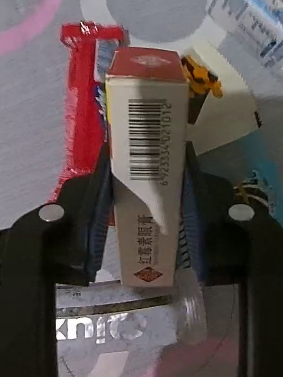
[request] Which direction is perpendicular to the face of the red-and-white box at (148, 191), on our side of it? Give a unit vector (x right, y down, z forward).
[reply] (-0.02, 0.64, -0.77)
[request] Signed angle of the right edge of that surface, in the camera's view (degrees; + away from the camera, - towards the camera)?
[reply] 0
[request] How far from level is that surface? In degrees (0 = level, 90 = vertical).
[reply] 40 deg
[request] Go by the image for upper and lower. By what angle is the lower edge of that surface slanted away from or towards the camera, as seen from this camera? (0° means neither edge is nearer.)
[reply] 40 deg away from the camera
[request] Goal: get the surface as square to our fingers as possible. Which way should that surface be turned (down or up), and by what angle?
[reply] turn it 3 deg up
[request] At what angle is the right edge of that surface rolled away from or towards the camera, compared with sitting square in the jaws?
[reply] 1 deg towards the camera
